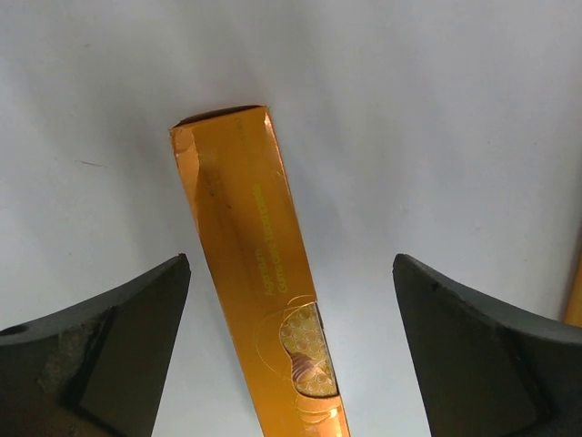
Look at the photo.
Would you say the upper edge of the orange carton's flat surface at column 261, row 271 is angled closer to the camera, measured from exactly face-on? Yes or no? yes
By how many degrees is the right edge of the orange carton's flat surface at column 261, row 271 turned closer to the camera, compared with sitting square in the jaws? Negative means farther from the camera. -3
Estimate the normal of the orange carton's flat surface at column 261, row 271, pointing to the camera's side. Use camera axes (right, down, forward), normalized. x=0.04, y=0.24, z=-0.97
